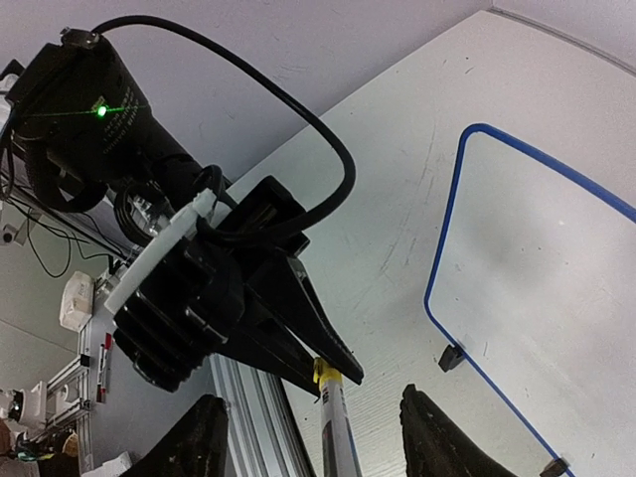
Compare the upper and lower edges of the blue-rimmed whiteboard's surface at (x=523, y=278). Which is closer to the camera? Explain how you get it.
Normal (right, down, forward): x=-0.87, y=0.30, z=-0.39
Result: The upper edge.
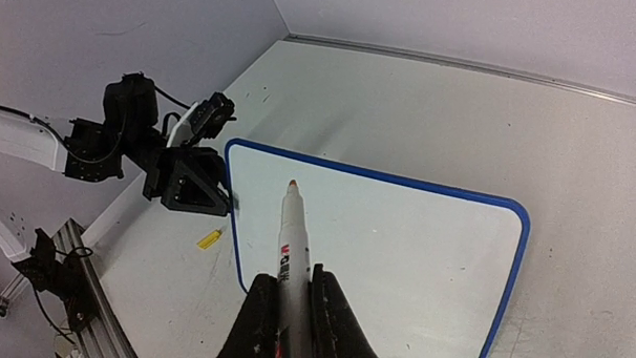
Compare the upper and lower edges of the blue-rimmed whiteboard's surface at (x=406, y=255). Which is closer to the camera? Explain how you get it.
Normal (right, down, forward): x=-0.61, y=0.32, z=-0.72
Result: The upper edge.
